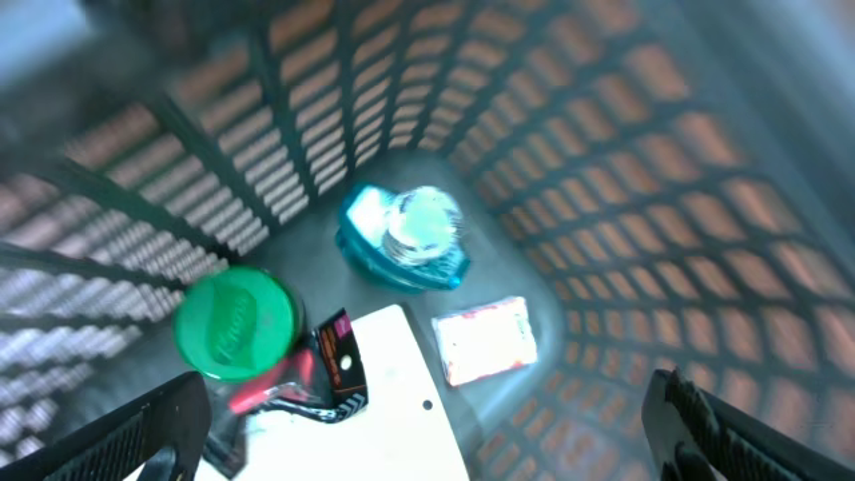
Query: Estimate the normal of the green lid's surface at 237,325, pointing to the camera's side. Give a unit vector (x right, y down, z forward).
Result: (0.18, -0.13, -0.98)
